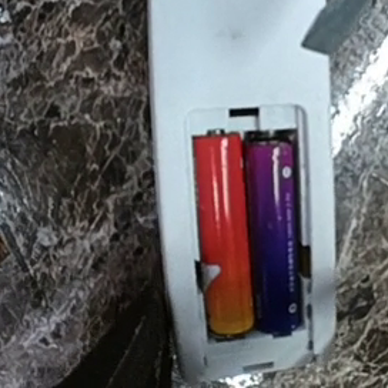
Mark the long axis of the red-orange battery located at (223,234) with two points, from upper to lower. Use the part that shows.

(216,133) and (232,335)

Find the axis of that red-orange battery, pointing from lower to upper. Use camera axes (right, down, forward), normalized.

(-0.07, -0.96, -0.25)

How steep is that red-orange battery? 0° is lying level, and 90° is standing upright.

1 deg.

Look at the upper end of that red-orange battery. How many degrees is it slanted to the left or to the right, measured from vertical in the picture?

To the left by 4 deg.

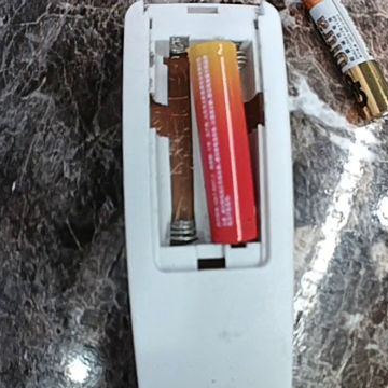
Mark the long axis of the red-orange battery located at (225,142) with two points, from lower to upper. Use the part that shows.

(236,244) and (212,41)

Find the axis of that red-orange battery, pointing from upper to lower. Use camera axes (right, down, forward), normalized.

(0.11, 0.99, -0.03)

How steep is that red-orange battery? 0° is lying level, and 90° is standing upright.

3 deg.

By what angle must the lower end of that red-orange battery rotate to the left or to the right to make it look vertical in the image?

Turn it to the left by 7 deg.

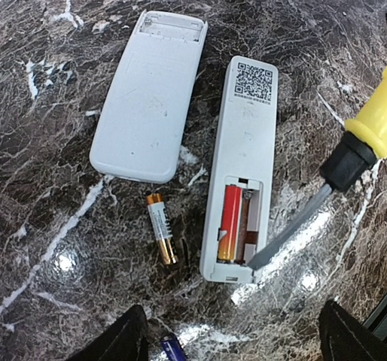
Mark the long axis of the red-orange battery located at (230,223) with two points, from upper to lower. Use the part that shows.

(234,185) and (225,261)

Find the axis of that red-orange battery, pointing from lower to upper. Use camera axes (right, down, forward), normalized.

(0.14, -0.97, 0.17)

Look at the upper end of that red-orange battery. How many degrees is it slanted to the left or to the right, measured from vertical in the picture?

To the right by 7 deg.

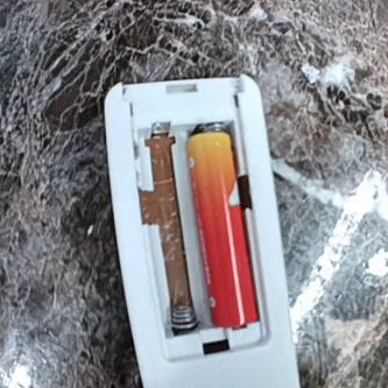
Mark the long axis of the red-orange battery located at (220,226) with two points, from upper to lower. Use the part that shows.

(204,125) and (238,327)

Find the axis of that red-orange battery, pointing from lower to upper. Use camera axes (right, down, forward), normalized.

(-0.16, -0.98, 0.11)

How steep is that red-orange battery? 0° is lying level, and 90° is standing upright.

1 deg.

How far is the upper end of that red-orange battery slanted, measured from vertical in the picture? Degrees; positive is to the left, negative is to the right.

9

